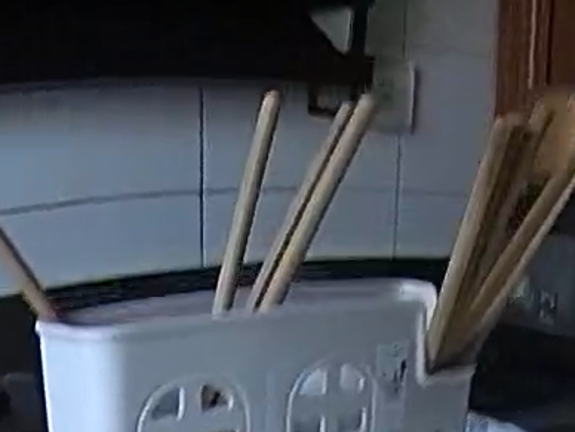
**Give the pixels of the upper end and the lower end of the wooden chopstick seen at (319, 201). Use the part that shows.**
(375, 93) and (266, 312)

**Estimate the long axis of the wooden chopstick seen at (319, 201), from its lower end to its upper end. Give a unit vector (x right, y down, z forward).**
(0.39, -0.91, 0.15)

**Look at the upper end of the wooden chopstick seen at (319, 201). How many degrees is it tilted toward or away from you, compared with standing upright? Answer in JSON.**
{"direction": "away", "degrees": 12}

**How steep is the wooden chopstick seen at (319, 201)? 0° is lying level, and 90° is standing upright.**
65°

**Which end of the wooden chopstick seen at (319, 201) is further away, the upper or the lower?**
The upper end

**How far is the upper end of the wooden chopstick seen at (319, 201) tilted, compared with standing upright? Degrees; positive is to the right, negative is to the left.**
23

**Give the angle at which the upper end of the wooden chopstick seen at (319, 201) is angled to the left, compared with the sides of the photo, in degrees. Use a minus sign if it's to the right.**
-26

